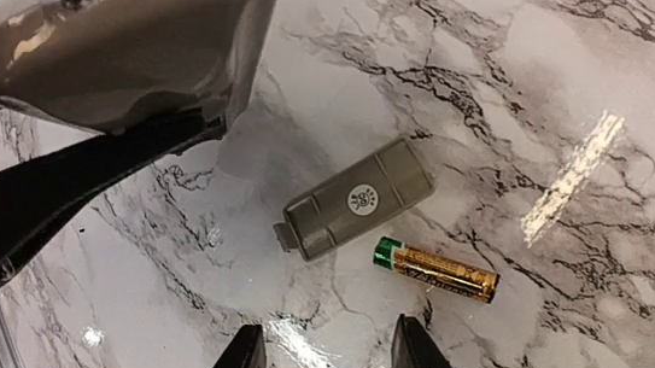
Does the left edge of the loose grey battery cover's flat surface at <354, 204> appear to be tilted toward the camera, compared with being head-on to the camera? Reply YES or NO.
NO
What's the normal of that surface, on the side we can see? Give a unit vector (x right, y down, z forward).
x=-0.40, y=-0.14, z=-0.91
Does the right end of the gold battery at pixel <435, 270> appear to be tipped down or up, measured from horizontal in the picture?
Down
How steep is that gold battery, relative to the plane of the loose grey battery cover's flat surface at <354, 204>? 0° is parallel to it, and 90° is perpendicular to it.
2 degrees
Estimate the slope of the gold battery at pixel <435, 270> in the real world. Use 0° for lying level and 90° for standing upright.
1 degree
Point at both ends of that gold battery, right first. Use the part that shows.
<496, 290> and <374, 249>
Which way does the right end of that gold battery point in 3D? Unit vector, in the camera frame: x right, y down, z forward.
x=0.87, y=0.29, z=-0.39
